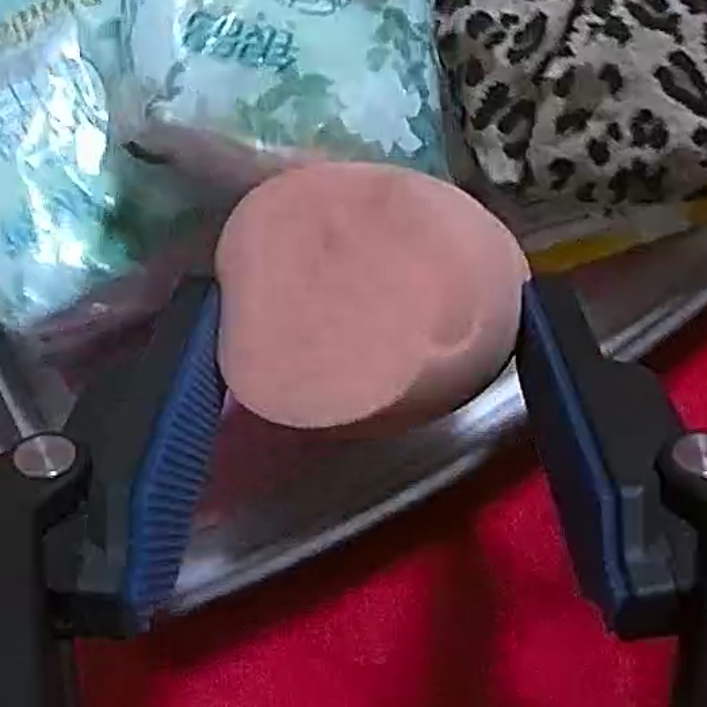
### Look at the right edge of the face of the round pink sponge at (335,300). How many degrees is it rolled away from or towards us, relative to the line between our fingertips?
Towards by 13°

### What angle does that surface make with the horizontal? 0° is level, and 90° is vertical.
21°

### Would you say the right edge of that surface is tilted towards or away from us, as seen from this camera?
Towards

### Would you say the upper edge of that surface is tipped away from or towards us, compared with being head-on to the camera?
Away

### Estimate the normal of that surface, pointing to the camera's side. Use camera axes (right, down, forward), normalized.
(-0.24, -0.21, -0.95)

